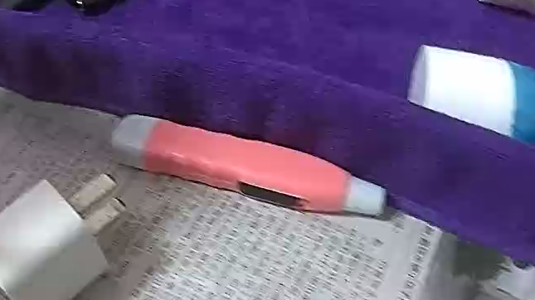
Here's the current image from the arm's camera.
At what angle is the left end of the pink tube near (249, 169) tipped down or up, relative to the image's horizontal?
14 degrees up
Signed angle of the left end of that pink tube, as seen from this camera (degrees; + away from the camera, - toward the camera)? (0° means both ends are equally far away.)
12
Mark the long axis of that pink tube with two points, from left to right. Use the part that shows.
(112, 135) and (386, 205)
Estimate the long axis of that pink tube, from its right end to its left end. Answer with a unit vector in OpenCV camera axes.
x=-0.96, y=-0.24, z=0.18
